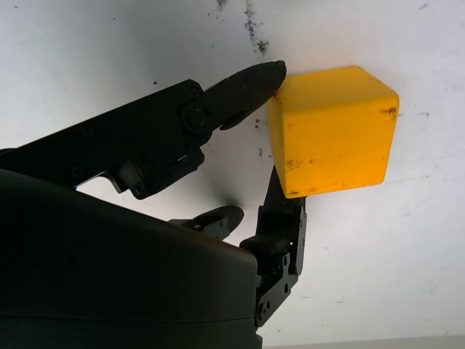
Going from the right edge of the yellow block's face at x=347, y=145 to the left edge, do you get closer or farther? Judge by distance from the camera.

closer

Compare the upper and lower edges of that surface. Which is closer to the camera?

the upper edge

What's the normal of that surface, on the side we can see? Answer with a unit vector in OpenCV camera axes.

x=0.18, y=0.59, z=-0.79

